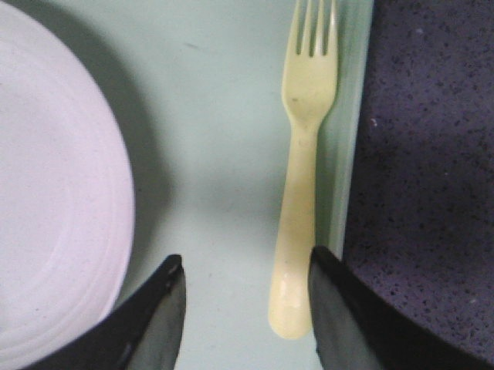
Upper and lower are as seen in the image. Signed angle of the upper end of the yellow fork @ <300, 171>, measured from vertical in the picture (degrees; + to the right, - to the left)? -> 5
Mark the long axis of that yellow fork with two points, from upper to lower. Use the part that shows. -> <316, 0> and <286, 338>
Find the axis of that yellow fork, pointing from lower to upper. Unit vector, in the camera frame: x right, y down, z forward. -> (0.09, -1.00, -0.03)
